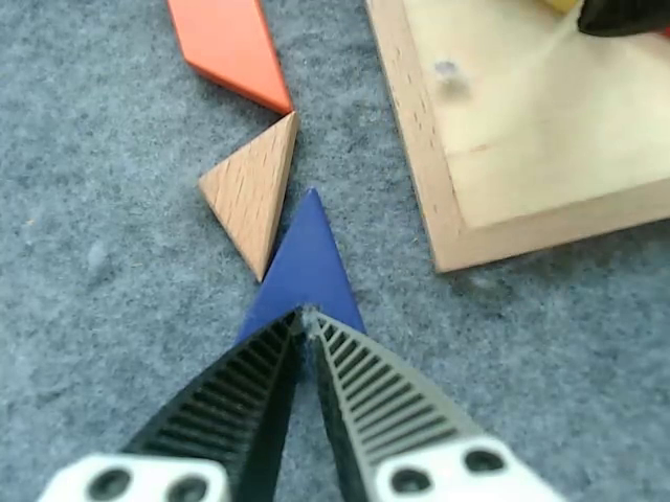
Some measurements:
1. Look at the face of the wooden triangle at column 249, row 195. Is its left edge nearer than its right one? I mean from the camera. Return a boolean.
false
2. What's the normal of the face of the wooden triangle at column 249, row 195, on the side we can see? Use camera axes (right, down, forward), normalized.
x=-0.11, y=-0.05, z=-0.99
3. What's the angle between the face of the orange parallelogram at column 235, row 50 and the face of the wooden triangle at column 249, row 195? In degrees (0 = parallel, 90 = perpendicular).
2 degrees
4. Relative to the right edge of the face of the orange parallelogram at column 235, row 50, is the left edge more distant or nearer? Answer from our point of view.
more distant
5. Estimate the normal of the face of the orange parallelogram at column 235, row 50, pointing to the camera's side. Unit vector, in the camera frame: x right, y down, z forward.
x=-0.13, y=-0.03, z=-0.99
